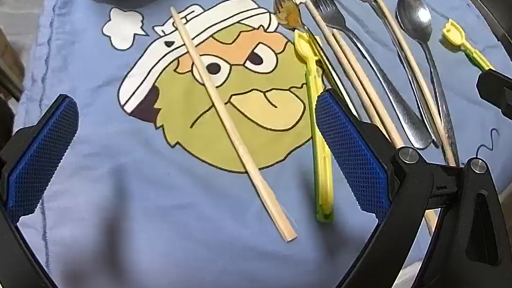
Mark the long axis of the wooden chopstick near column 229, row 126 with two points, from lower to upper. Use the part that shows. column 290, row 240 and column 170, row 7
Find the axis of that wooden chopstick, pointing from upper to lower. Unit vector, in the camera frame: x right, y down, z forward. [0.46, 0.85, -0.27]
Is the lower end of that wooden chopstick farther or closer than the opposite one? closer
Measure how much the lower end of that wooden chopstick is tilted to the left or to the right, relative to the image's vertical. right by 27°
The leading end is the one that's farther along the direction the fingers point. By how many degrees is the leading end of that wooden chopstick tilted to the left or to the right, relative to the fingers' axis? left by 23°
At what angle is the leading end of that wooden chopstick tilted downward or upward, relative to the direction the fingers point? up by 27°
